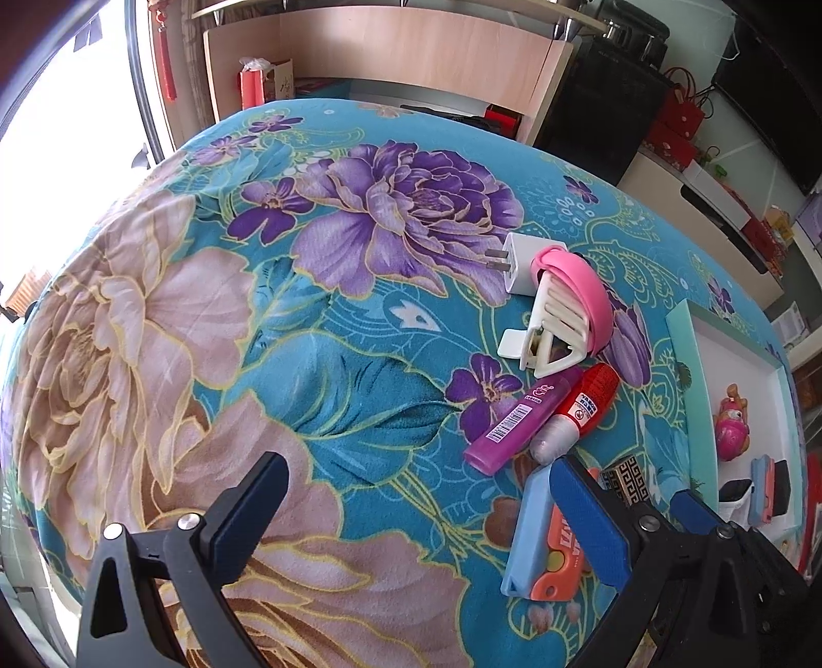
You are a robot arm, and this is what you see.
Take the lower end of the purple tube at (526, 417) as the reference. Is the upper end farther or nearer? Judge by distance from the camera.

farther

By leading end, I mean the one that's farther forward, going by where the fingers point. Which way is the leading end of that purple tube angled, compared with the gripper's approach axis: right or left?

right

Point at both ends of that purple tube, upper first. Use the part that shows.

(574, 362) and (474, 469)

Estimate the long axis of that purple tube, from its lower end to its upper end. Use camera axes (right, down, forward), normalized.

[0.76, -0.52, 0.40]

